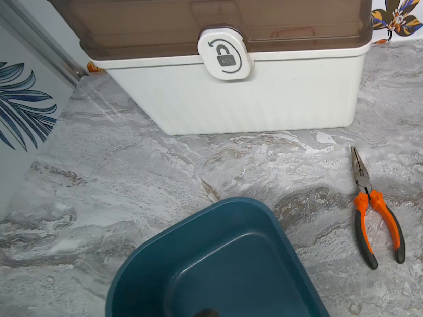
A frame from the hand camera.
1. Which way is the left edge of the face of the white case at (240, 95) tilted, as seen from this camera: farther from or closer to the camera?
farther from the camera
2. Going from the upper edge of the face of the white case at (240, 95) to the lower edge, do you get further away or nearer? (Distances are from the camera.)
further away
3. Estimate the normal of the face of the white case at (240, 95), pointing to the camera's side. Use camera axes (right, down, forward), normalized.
x=-0.16, y=0.86, z=-0.48
